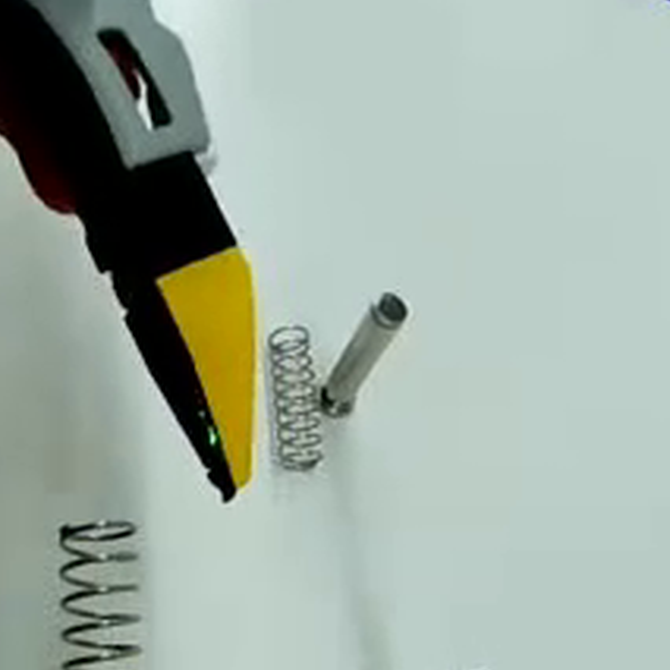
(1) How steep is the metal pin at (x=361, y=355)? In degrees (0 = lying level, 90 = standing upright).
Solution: 89 degrees
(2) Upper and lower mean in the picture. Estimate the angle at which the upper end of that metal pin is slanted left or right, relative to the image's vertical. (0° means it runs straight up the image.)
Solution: right by 32 degrees
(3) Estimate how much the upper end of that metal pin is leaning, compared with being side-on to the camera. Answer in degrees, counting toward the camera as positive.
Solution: 53
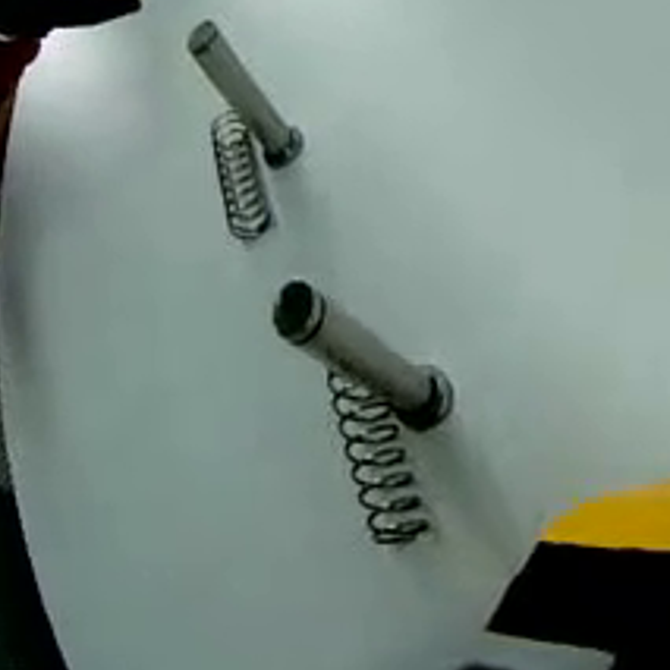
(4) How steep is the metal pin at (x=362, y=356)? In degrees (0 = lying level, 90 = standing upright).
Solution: 89 degrees
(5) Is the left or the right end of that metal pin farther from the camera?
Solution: the right end
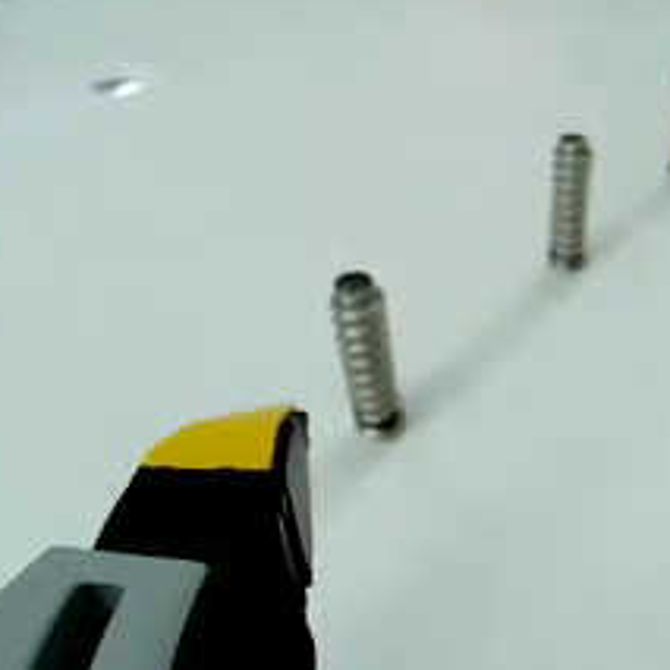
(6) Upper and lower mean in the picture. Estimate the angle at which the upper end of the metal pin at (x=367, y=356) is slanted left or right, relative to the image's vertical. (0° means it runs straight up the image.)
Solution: left by 10 degrees
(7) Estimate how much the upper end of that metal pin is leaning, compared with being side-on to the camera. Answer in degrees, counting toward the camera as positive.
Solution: 44
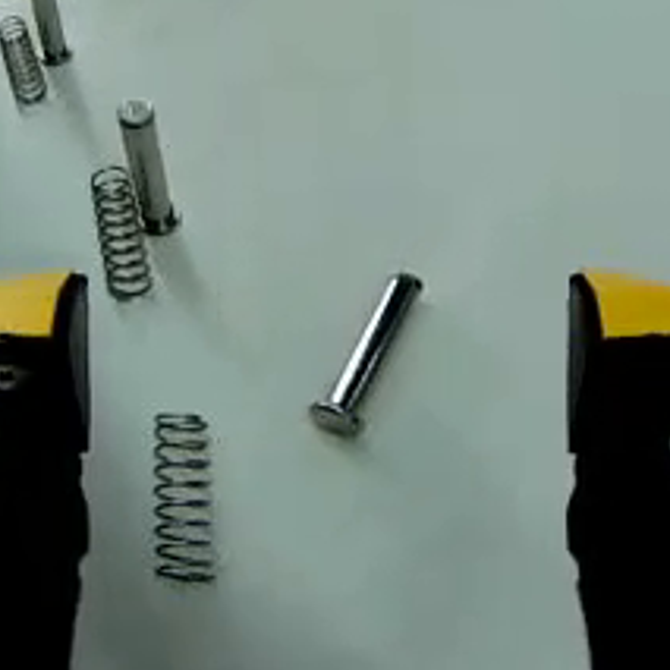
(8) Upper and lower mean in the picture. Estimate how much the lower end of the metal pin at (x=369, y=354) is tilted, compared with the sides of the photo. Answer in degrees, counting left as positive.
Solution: 28
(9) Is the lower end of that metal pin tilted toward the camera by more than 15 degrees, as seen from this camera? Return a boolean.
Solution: true
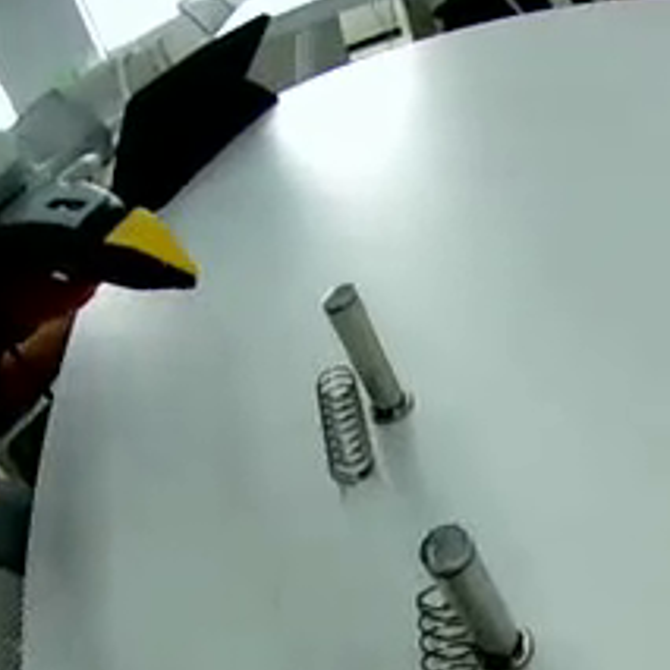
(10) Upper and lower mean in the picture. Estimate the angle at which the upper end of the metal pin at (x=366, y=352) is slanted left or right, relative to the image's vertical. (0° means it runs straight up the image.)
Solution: left by 26 degrees
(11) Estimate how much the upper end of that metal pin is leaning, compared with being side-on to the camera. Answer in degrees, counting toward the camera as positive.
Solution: 38
